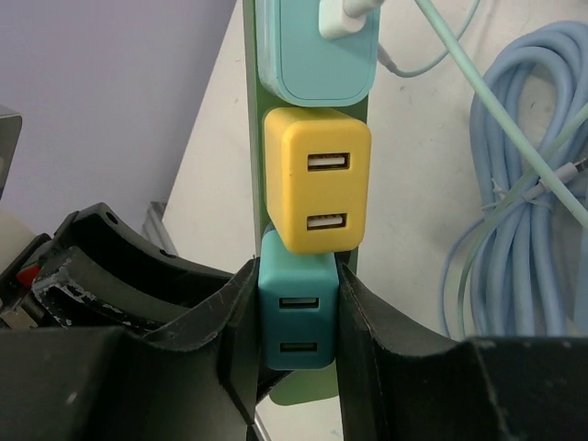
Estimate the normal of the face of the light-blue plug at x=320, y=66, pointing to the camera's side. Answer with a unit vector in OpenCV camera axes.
x=0.07, y=0.31, z=-0.95

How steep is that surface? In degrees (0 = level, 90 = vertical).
56 degrees

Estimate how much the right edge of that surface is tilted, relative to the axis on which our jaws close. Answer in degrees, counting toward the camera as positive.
-5

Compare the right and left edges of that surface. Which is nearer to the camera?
the left edge

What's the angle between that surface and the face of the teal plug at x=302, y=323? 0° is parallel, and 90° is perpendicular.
6 degrees

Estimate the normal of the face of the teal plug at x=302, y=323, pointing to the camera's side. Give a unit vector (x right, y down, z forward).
x=-0.01, y=0.25, z=-0.97

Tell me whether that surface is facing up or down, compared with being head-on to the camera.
down

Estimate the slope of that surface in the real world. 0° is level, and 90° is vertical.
50 degrees

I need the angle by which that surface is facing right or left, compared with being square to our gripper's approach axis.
0 degrees

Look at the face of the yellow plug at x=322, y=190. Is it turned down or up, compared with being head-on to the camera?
down

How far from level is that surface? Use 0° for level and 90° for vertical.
55 degrees

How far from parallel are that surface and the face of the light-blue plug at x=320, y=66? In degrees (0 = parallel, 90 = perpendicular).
2 degrees

